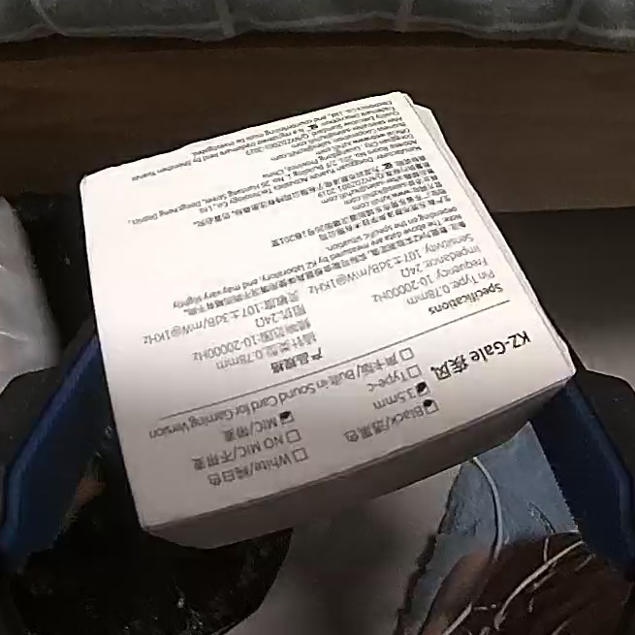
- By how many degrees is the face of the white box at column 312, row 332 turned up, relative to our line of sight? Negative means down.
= 24
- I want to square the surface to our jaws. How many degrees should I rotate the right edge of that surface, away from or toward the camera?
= turn it away from the camera by 2°
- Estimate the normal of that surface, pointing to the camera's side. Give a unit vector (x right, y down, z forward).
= x=-0.03, y=-0.43, z=-0.90
